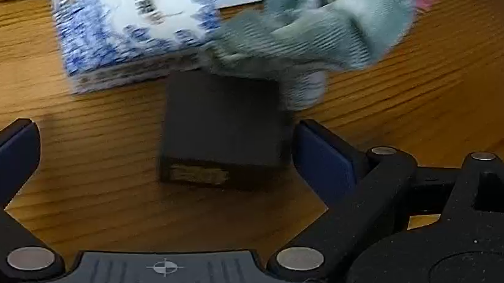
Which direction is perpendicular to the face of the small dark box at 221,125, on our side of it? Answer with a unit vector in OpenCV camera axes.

[0.17, -0.34, -0.93]

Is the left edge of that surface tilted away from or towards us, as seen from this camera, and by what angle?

7 degrees towards

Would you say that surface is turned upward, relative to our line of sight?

yes

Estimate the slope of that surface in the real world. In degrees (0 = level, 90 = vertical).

1 degree

